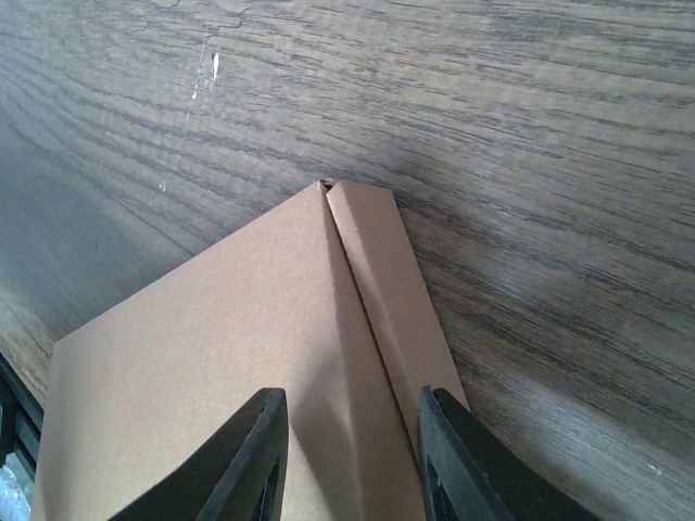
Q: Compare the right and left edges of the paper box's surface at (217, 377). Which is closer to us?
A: The right edge.
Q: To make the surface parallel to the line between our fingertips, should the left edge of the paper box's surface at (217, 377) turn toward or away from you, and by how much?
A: Turn it toward me by 38°.
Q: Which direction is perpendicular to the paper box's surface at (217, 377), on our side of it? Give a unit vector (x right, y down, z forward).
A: [-0.62, -0.21, -0.75]
